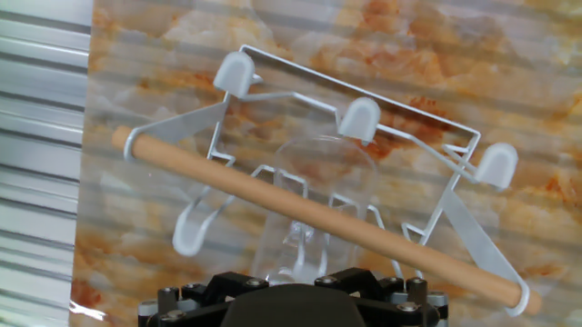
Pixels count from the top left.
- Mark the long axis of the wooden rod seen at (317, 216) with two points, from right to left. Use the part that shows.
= (520, 297) and (134, 143)
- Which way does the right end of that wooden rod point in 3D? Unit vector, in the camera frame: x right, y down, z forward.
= x=0.93, y=0.37, z=-0.05
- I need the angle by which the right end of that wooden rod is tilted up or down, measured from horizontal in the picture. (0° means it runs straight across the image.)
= 22 deg down.
